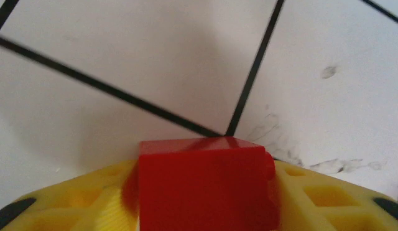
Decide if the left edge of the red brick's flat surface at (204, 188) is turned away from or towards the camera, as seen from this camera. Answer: Towards the camera.
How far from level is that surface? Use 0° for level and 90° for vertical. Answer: 5°.
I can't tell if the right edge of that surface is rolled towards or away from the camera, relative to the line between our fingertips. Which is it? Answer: Away from the camera.
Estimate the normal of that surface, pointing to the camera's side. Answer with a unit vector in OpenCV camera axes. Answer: [0.16, 0.01, -0.99]
